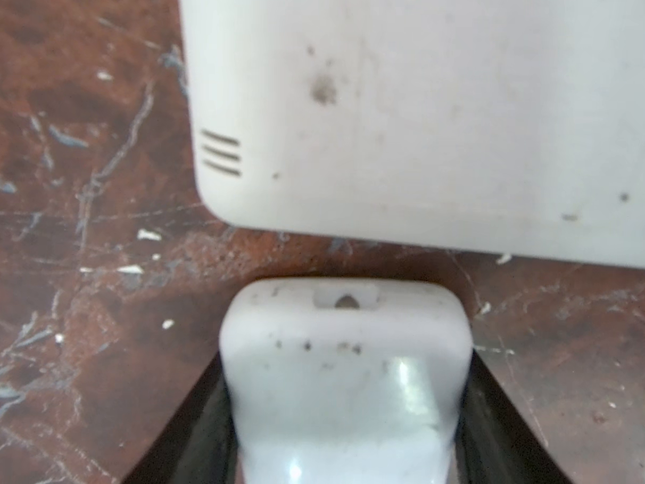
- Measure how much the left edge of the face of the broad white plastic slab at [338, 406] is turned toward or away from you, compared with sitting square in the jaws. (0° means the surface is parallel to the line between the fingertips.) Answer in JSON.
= {"direction": "away", "degrees": 1}
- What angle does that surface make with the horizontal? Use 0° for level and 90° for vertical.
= 9°
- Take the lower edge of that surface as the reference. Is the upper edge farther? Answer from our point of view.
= No
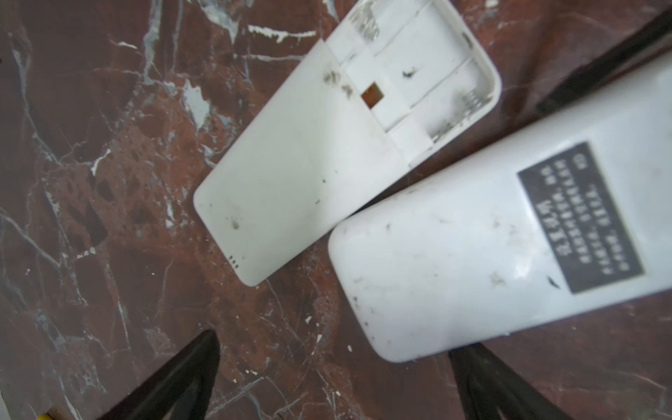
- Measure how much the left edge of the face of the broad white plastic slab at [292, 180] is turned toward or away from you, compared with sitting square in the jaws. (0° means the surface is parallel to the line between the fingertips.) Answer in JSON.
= {"direction": "away", "degrees": 19}
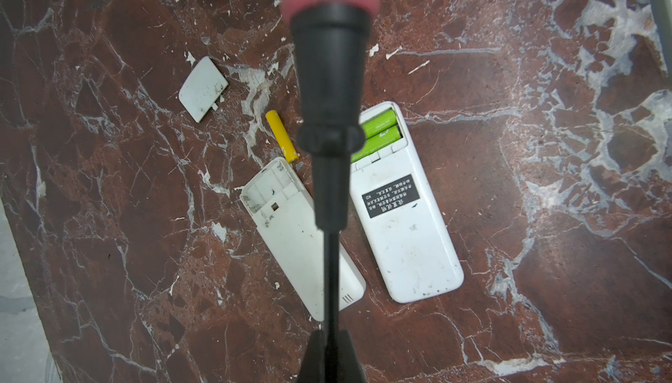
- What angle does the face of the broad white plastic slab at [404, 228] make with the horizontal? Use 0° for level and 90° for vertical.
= 0°
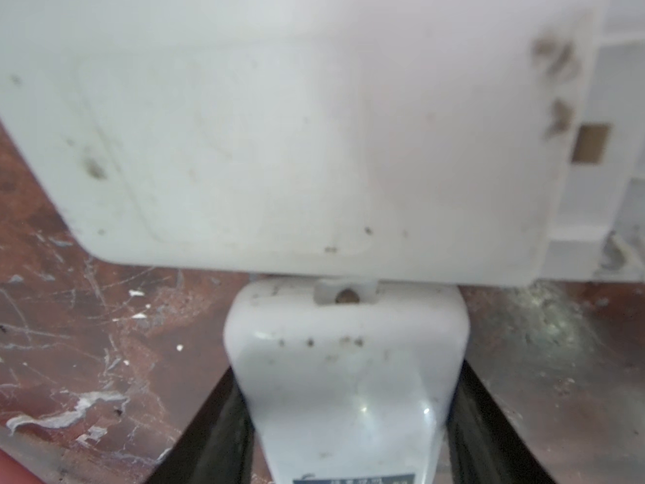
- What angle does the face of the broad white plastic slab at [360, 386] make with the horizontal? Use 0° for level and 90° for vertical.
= 9°
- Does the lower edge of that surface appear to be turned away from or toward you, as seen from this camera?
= Away
